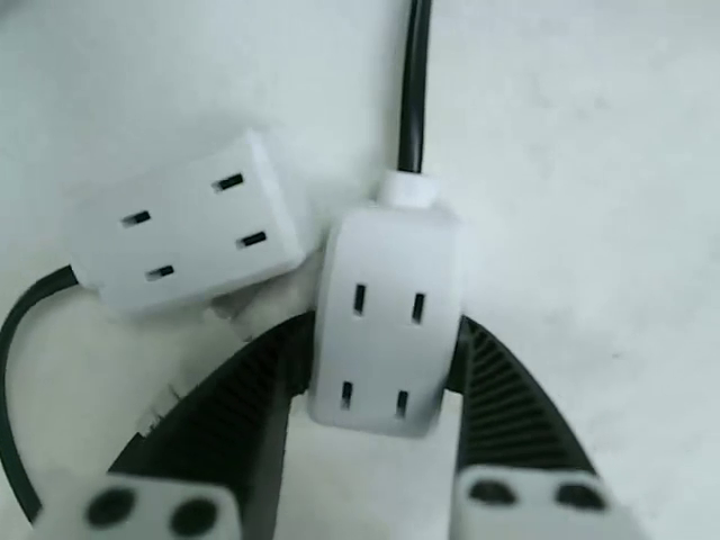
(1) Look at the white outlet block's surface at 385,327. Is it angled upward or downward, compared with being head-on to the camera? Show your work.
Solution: Normal (right, down, forward): [-0.15, 0.18, -0.97]
Result: down
